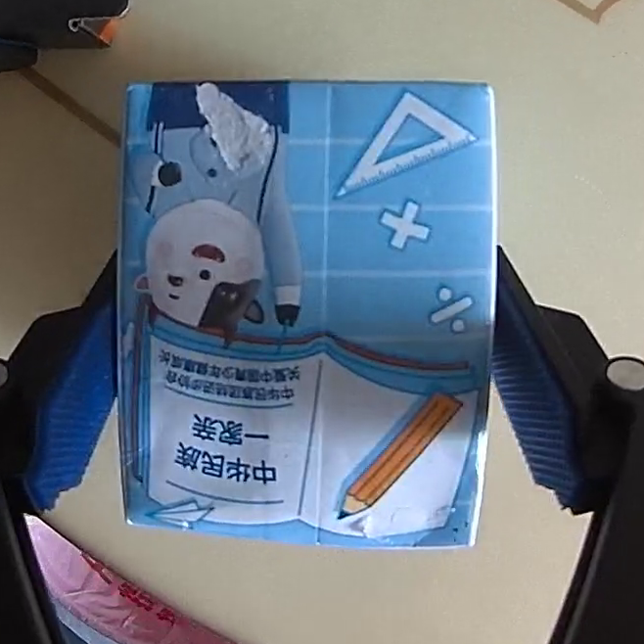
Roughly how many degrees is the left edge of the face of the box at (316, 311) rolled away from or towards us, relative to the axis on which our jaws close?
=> 5° away from us
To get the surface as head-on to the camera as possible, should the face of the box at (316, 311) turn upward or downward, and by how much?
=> turn it 8° upward
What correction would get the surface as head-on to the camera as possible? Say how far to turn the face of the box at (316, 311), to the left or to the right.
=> turn it 4° to the right
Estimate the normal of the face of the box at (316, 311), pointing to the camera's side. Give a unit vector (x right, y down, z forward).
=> [-0.06, 0.16, -0.99]
